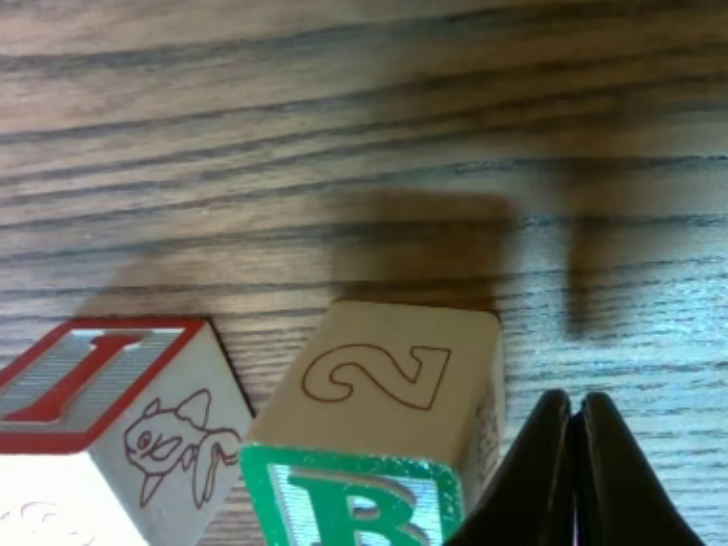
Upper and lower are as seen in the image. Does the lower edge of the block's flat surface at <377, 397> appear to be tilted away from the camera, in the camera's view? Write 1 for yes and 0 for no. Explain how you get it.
Normal (right, down, forward): [-0.14, -0.80, -0.59]
Result: 0
